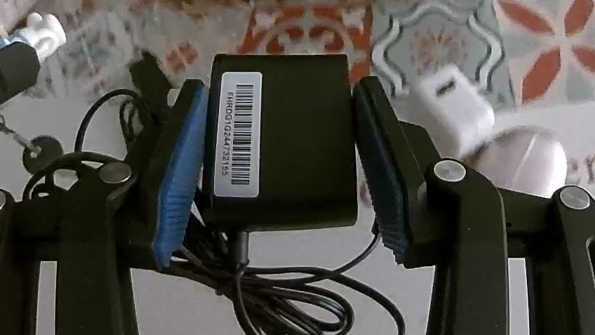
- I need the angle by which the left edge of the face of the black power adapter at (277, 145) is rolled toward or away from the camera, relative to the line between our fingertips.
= Away by 1 deg.
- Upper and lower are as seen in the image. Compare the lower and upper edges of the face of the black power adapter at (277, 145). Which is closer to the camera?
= Lower.
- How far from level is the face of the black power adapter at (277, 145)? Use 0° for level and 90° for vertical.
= 17 deg.
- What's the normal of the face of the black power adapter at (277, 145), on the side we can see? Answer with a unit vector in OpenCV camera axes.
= (0.02, -0.21, -0.98)
